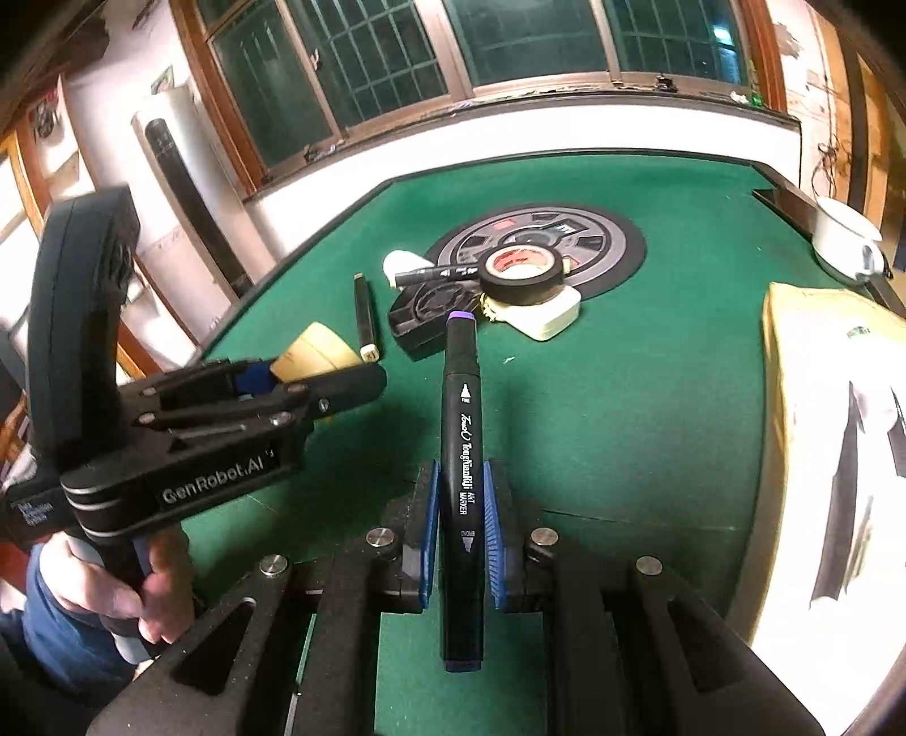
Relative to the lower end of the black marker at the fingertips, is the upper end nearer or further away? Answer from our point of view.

further away

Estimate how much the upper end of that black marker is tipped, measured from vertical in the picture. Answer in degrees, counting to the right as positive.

-1

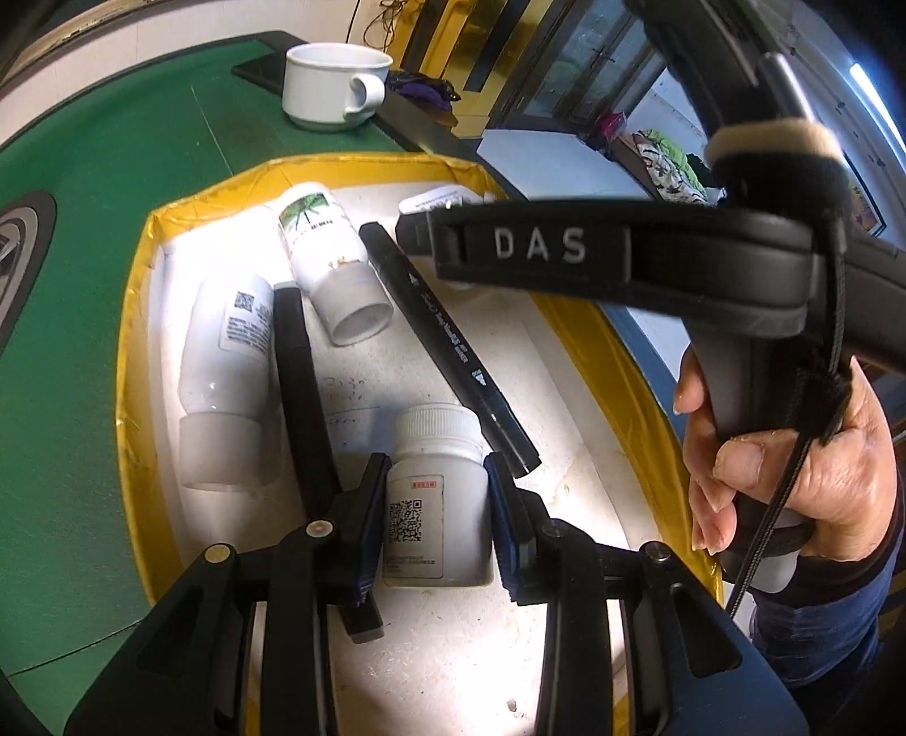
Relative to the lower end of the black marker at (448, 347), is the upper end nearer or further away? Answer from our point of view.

further away

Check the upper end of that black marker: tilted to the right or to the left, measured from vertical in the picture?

to the left

